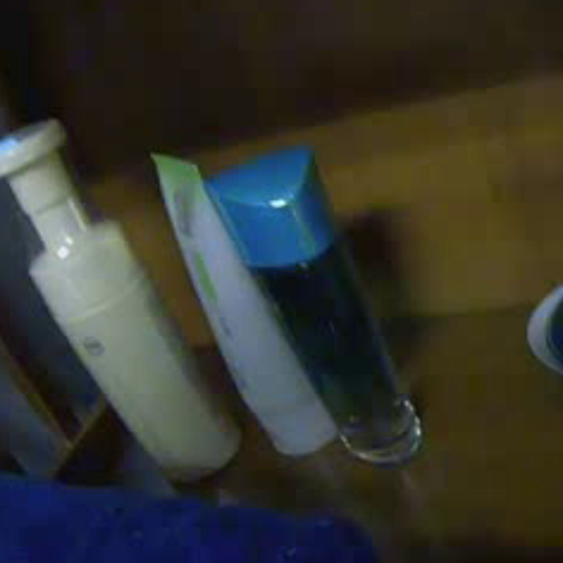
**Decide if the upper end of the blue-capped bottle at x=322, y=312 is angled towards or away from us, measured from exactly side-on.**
towards us

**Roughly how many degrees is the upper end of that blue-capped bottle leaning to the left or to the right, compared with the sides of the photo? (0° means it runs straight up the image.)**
to the left by 26 deg

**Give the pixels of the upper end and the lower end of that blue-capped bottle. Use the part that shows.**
x=253, y=159 and x=401, y=461

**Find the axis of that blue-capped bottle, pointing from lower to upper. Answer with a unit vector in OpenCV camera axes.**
[-0.38, -0.83, -0.42]

